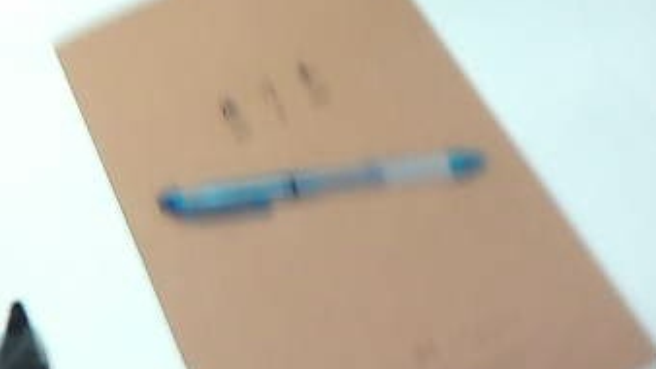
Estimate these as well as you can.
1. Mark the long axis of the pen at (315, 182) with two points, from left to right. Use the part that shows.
(160, 206) and (484, 157)
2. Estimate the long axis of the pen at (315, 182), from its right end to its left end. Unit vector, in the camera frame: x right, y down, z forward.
x=-0.98, y=0.18, z=-0.07
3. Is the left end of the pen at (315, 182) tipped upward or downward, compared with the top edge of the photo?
Down.
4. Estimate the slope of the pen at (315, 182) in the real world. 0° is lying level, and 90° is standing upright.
1°.
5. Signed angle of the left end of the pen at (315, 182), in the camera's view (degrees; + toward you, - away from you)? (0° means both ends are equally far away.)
4
